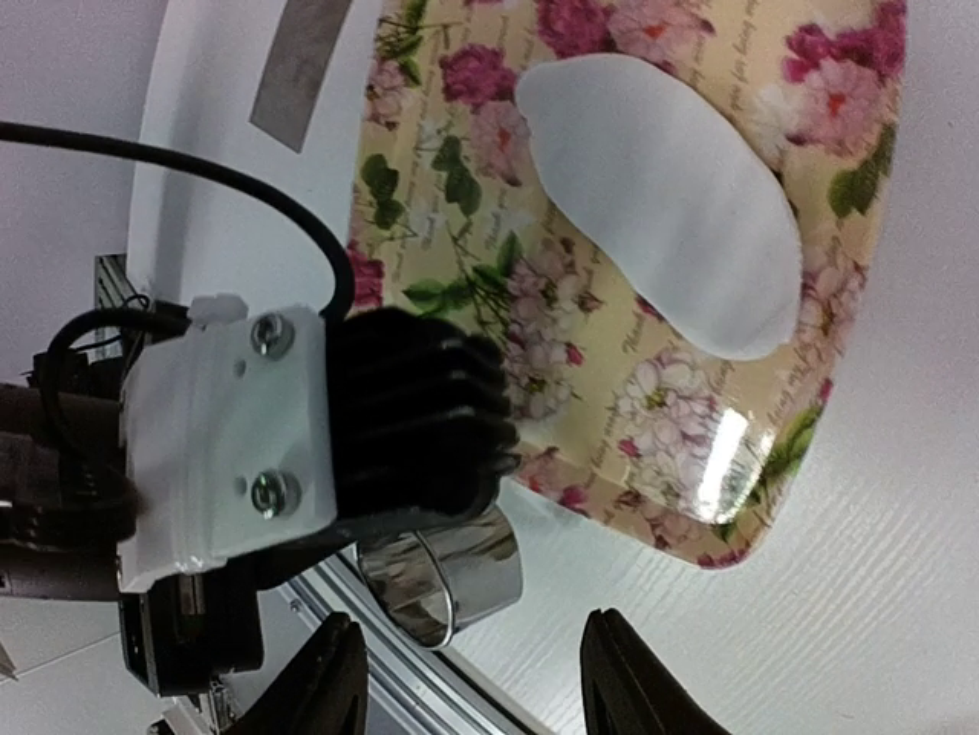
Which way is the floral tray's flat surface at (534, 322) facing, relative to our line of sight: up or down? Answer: down
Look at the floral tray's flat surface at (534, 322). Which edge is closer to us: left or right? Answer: right
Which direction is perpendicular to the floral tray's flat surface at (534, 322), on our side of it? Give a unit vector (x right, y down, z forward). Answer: (-0.58, 0.20, -0.79)
